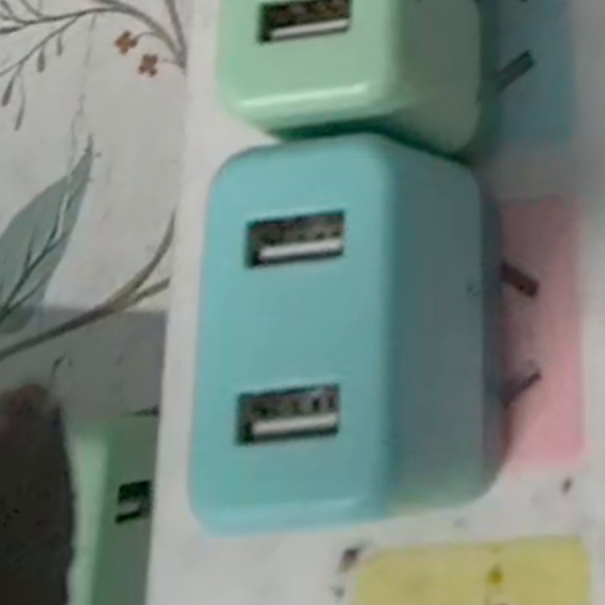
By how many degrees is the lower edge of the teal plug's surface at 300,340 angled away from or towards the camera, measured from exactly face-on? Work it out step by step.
Normal (right, down, forward): (-0.38, -0.04, -0.92)
Result: Towards by 1 deg.
